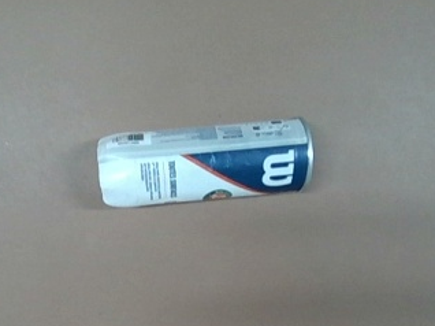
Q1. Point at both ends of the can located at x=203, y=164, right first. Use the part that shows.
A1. x=312, y=155 and x=98, y=174

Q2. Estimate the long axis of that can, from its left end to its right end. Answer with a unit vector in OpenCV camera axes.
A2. (0.99, -0.07, 0.13)

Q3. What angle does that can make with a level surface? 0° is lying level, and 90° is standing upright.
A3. 0°.

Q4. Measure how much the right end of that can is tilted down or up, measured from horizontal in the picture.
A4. Up by 5°.

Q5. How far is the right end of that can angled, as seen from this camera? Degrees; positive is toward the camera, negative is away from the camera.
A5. -6

